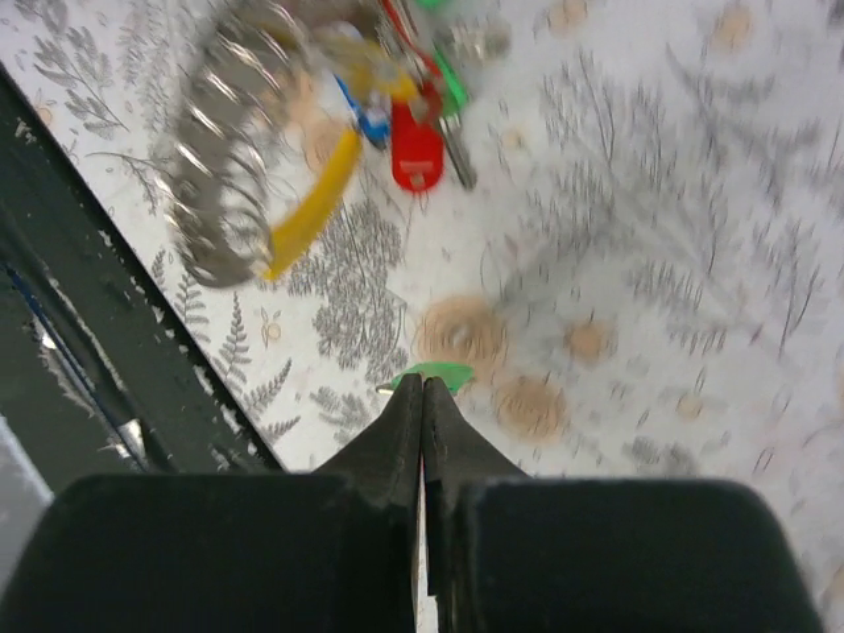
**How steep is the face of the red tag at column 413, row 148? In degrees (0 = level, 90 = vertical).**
8 degrees.

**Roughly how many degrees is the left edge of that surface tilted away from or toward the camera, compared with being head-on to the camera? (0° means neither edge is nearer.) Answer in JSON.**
{"direction": "away", "degrees": 7}

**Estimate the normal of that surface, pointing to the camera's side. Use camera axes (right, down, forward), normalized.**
x=-0.09, y=0.07, z=-0.99

